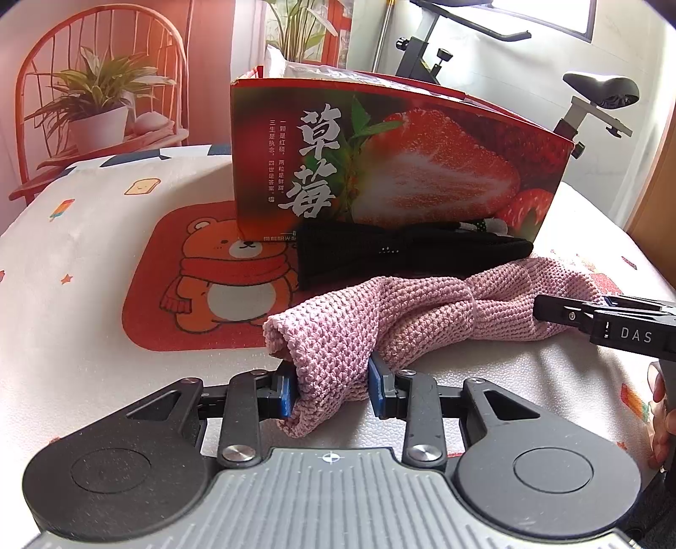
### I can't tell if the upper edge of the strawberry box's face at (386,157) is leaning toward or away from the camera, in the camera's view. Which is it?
Toward.

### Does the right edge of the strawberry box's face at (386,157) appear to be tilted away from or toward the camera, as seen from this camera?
Away.

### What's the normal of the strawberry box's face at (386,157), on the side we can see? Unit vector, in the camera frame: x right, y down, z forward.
(0.15, 0.64, -0.75)

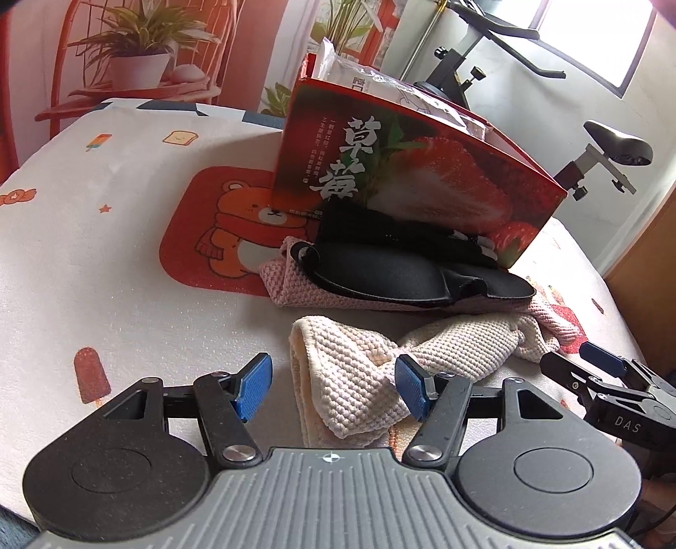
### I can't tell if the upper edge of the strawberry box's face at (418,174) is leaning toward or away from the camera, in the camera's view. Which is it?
Toward.

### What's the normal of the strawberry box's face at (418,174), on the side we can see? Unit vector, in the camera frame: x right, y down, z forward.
(0.05, 0.71, -0.70)

